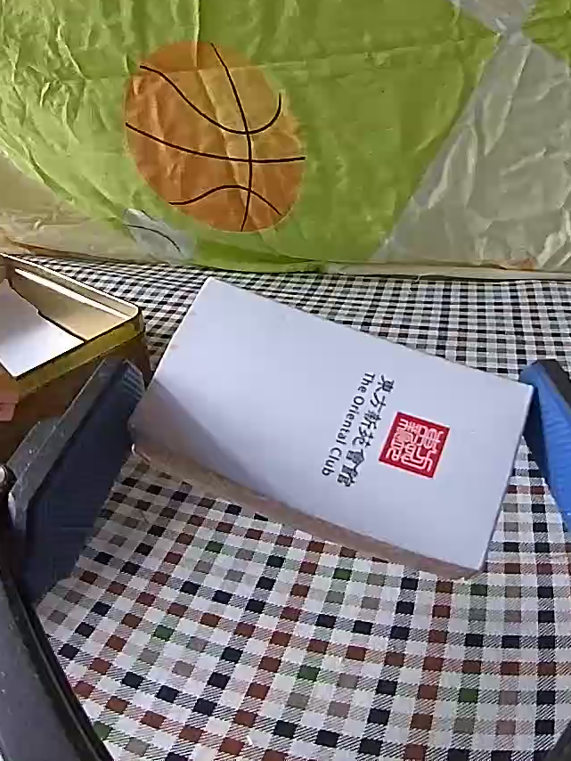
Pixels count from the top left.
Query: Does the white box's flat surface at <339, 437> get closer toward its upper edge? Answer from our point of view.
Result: No.
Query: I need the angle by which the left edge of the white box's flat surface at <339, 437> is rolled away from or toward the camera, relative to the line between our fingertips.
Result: Away by 2 degrees.
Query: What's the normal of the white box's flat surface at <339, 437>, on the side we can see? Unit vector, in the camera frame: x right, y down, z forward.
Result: (-0.09, -0.39, -0.91)
